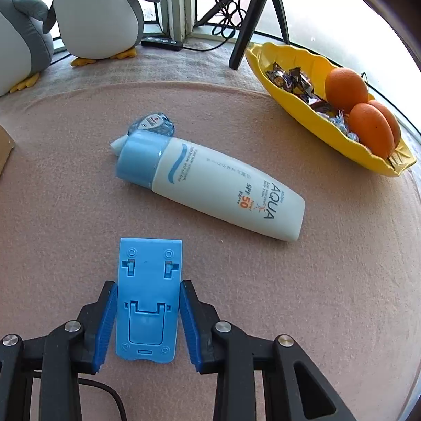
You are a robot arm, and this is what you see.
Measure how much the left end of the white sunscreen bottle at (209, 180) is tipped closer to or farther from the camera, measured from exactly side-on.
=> Closer by 3°
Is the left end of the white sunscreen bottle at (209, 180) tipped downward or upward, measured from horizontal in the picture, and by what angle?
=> Up by 23°
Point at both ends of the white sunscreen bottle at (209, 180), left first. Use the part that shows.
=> (110, 146) and (303, 226)
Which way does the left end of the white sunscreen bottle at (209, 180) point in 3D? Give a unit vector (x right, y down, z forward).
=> x=-0.92, y=-0.38, z=-0.10
